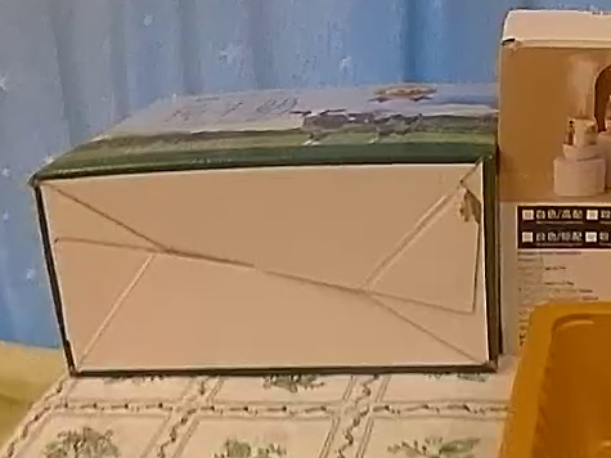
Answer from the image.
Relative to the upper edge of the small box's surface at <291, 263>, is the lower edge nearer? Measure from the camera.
No.
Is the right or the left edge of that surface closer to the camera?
The right edge.
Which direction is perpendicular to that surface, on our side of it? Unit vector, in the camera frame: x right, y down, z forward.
[-0.25, 0.29, -0.92]
